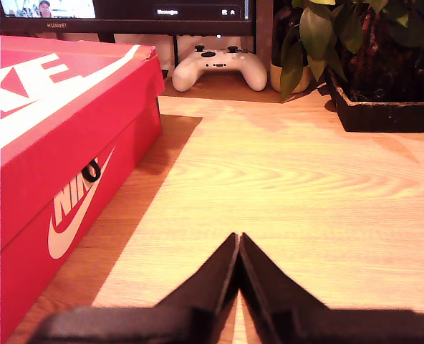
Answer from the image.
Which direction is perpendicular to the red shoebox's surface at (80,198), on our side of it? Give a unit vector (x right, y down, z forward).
x=0.97, y=0.20, z=-0.16
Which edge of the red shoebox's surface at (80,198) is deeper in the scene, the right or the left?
right
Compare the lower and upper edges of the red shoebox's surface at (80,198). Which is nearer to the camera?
upper
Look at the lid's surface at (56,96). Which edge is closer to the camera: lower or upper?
lower
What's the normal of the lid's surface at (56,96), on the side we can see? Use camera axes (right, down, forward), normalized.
x=-0.04, y=-0.80, z=-0.60
